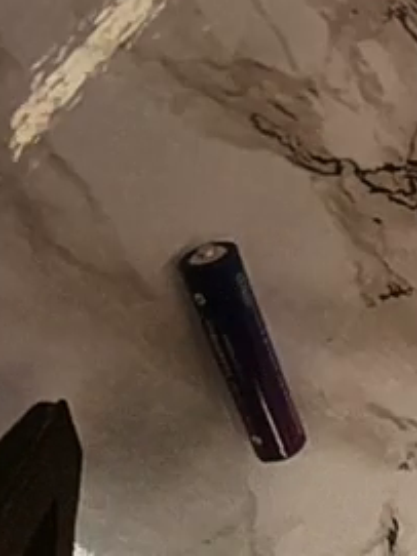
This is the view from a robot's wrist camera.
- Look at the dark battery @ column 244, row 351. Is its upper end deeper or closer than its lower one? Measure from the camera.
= closer
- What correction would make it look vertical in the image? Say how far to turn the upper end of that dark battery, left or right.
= turn it right by 20 deg
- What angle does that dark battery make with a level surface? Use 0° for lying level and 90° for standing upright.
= 1 deg
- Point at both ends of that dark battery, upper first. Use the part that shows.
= column 206, row 243 and column 285, row 459
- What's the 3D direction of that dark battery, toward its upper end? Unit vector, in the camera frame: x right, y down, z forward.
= (-0.30, -0.87, -0.40)
